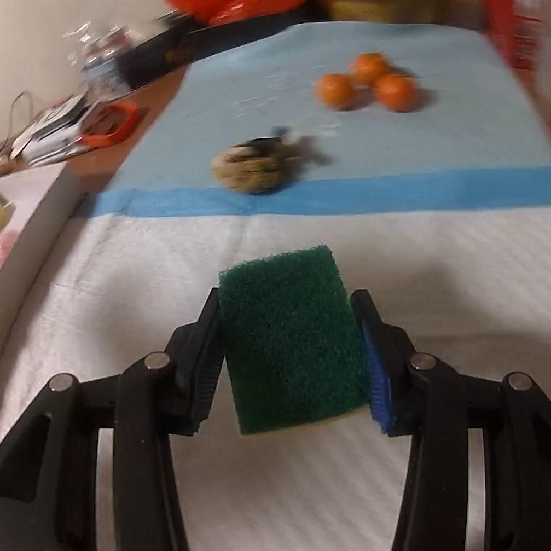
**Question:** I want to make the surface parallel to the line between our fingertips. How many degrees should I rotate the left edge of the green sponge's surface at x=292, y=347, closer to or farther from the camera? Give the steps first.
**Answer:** Normal (right, down, forward): (-0.19, -0.44, -0.88)
Line between the fingertips: (1.00, 0.01, -0.04)
Result: turn it 9° closer to the camera

